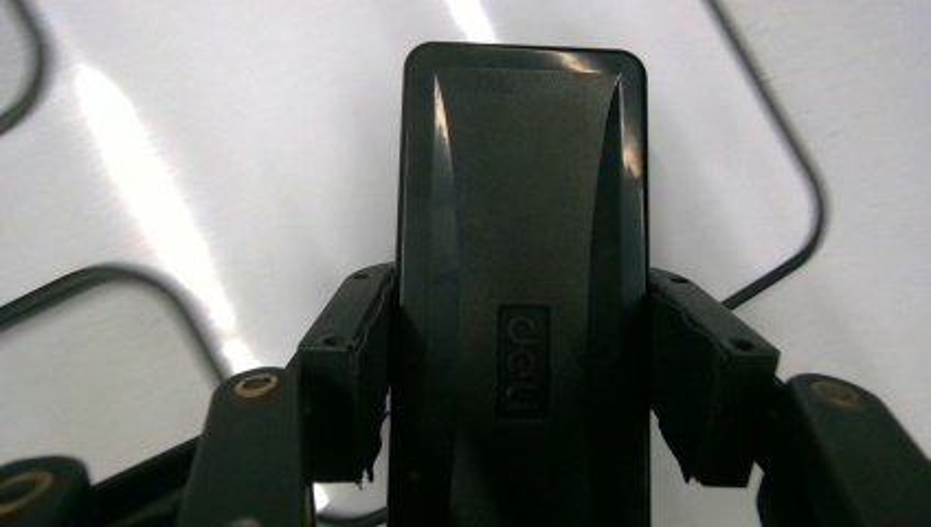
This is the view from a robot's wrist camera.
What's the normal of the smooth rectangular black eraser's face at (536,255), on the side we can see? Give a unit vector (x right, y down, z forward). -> x=0.00, y=-0.14, z=-0.99
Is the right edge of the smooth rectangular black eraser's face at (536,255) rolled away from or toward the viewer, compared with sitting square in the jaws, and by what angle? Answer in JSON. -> {"direction": "toward", "degrees": 1}
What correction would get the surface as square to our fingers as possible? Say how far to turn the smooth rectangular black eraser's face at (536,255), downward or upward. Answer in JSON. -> {"turn": "down", "degrees": 26}
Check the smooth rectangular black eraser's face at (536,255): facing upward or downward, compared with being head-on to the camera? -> up
